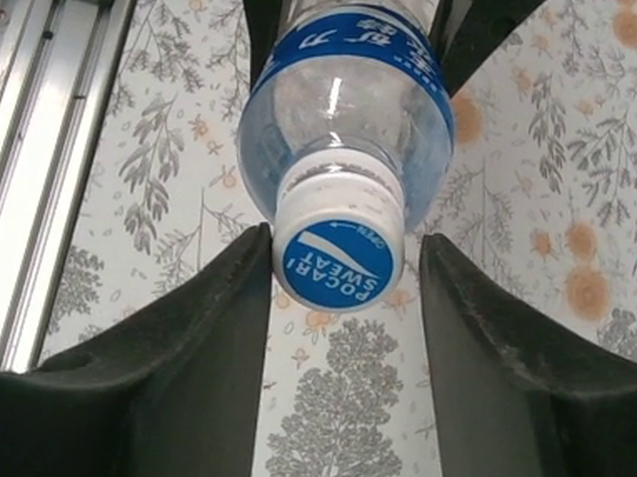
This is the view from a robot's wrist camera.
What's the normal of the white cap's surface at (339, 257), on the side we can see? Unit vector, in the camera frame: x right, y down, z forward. [-0.01, 0.53, -0.85]
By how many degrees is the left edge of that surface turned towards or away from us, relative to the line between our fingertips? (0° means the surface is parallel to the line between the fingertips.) 2° towards.
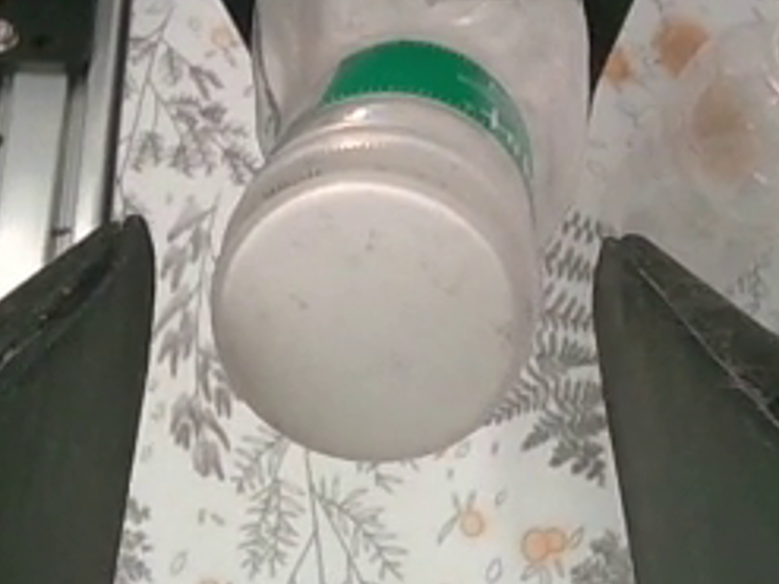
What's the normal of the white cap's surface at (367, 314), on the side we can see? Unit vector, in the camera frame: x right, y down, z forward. [-0.09, 0.42, -0.90]
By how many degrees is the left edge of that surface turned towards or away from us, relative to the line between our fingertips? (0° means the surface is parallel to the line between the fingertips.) 5° away.
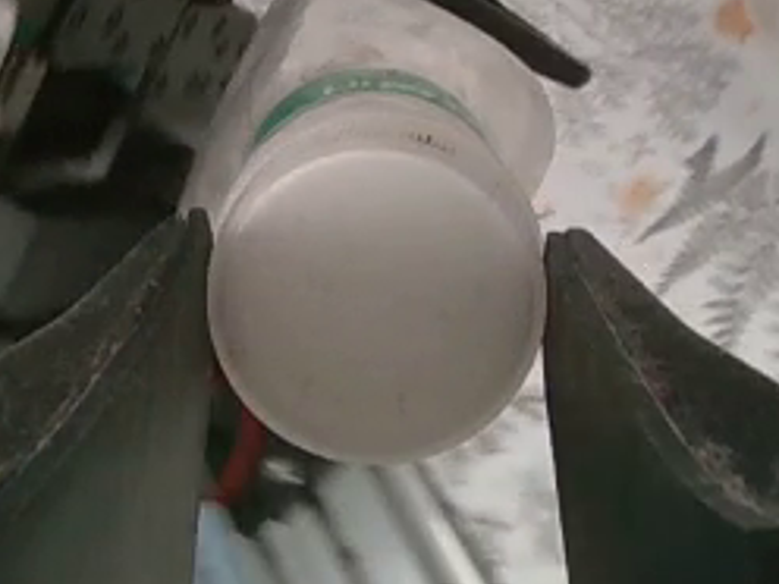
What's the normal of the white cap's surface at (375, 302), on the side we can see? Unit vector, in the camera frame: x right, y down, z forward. [-0.03, 0.30, -0.95]
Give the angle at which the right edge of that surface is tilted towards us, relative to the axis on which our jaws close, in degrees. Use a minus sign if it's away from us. 1
